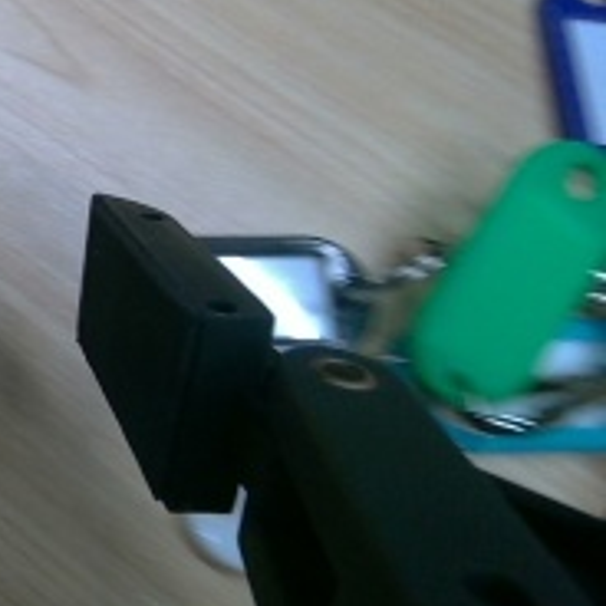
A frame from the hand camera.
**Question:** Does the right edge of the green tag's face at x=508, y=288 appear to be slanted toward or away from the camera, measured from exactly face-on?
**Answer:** Away from the camera

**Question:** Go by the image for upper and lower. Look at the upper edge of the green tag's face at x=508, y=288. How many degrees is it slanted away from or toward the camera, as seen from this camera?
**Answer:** Away from the camera by 6 degrees

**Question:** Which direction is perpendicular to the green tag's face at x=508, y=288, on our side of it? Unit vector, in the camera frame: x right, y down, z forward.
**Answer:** (0.27, -0.06, -0.96)

